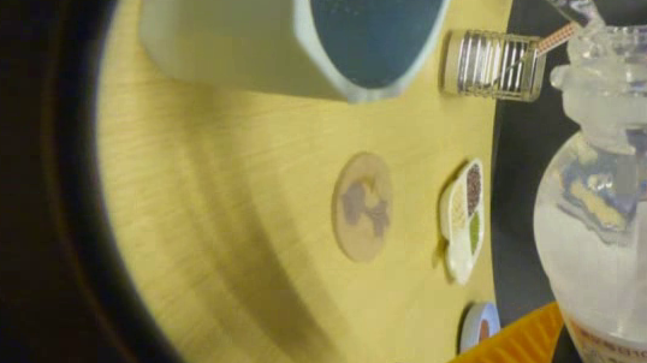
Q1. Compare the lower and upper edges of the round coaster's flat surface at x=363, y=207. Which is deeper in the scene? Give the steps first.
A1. Normal (right, down, forward): (0.81, 0.09, -0.58)
Result: The lower edge

